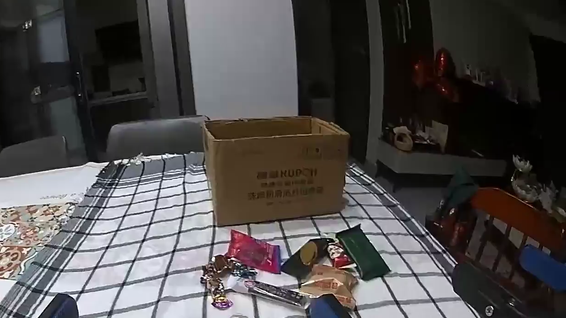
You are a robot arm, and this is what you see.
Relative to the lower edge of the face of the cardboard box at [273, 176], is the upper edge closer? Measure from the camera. Yes
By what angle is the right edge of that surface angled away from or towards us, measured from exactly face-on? 19° away
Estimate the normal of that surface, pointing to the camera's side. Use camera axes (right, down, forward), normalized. x=0.33, y=0.33, z=-0.88
